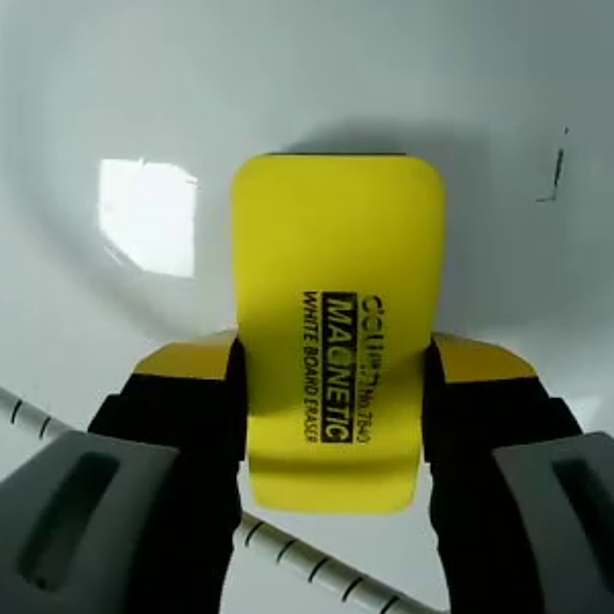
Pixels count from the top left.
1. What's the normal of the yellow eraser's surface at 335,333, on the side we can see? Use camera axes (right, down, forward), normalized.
[-0.08, 0.33, -0.94]
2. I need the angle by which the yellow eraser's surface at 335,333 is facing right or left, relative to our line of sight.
1 degree left
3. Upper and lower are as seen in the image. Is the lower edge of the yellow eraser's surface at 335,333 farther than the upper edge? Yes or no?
yes
